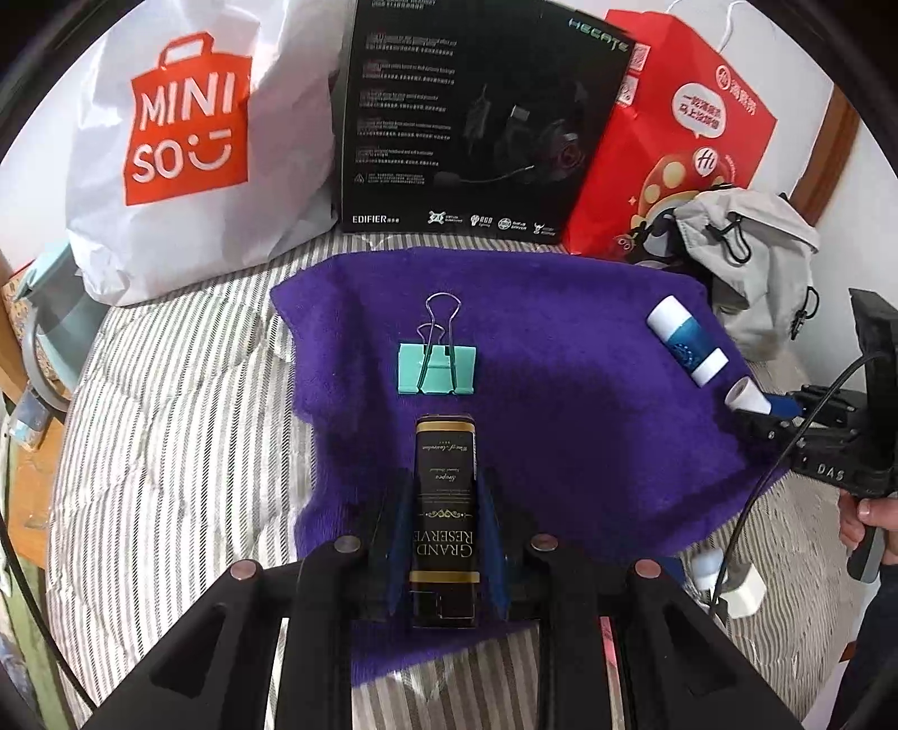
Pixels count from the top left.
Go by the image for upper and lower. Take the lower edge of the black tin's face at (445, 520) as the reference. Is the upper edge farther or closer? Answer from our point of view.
Farther.

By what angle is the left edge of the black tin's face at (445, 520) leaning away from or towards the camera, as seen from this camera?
Towards the camera by 1°.

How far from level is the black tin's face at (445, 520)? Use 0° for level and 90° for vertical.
7°.

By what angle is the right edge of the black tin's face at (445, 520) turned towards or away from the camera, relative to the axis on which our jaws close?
0°.

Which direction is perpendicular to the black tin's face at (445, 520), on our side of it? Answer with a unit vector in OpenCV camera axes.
(0.03, -0.58, -0.82)

